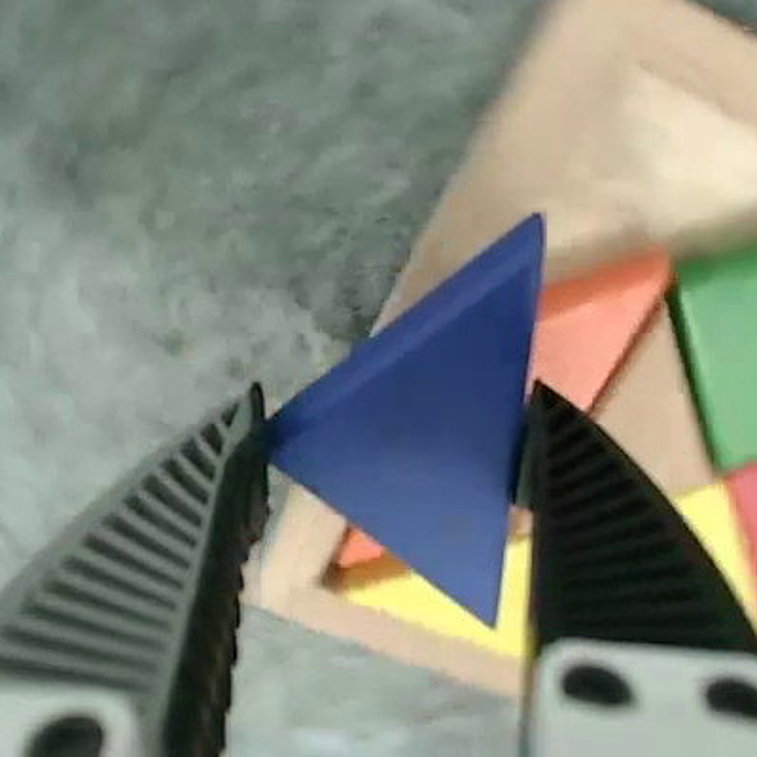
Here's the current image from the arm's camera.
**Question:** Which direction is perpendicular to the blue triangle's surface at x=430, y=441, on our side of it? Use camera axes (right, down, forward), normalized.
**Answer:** x=0.02, y=0.57, z=-0.82

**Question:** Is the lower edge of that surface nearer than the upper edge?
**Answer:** No.

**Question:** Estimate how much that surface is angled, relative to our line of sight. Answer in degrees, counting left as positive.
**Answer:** -5

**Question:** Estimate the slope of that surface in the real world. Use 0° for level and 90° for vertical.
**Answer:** 8°.

